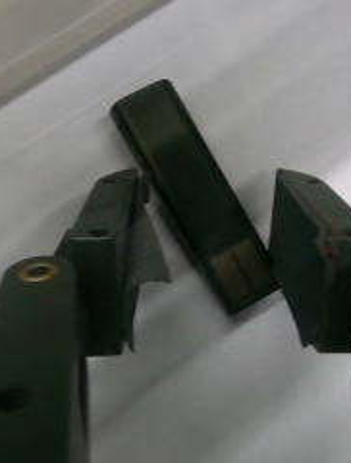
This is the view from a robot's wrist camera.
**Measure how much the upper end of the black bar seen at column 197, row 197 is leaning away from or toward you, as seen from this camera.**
Away from me by 8°.

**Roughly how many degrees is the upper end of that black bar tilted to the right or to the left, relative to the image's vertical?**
To the left by 30°.

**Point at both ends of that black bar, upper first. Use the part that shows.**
column 135, row 91 and column 257, row 302

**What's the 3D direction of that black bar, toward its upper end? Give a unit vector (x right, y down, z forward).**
x=-0.49, y=-0.87, z=0.09

